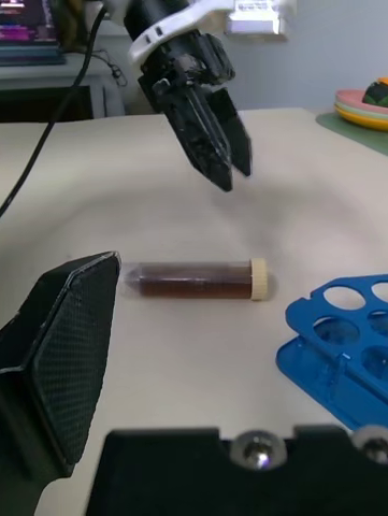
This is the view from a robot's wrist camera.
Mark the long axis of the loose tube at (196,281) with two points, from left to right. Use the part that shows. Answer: (123,281) and (268,280)
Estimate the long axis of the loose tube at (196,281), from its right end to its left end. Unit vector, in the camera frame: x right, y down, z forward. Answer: x=-1.00, y=0.01, z=0.02
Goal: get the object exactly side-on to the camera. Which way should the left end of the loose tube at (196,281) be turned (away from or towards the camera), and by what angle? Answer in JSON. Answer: {"turn": "towards", "degrees": 1}
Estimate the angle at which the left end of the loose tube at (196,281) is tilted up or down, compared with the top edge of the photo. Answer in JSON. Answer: {"direction": "down", "degrees": 1}
